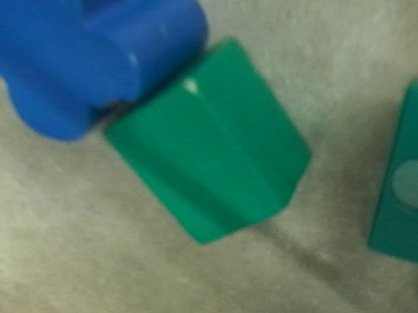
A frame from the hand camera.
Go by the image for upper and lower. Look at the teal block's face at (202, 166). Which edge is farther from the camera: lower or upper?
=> lower
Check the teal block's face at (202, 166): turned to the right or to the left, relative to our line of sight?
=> left
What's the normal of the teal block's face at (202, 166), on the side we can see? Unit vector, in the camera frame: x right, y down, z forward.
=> [-0.39, 0.51, -0.77]
